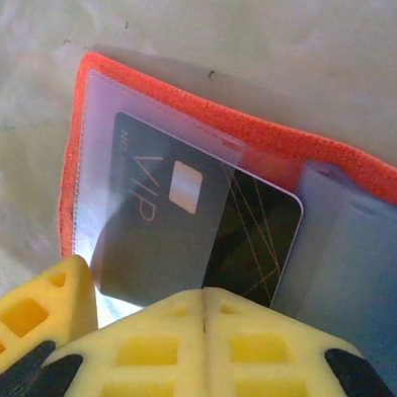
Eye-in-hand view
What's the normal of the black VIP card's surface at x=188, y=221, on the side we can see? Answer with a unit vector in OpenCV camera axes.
(-0.58, 0.28, -0.76)
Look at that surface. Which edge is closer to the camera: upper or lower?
The upper edge
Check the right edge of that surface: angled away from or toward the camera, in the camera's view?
Toward the camera
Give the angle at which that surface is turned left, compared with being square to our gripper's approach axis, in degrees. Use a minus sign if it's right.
36
